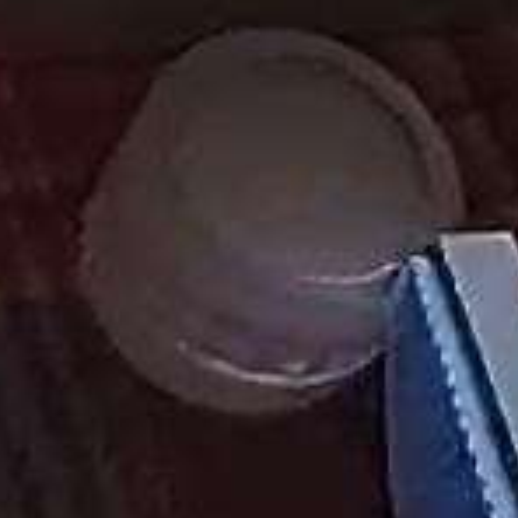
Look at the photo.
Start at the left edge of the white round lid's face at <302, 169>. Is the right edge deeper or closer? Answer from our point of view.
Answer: Deeper.
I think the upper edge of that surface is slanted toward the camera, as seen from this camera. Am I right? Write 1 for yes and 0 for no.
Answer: 0
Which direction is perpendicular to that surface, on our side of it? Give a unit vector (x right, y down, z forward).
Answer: (0.36, -0.46, -0.81)
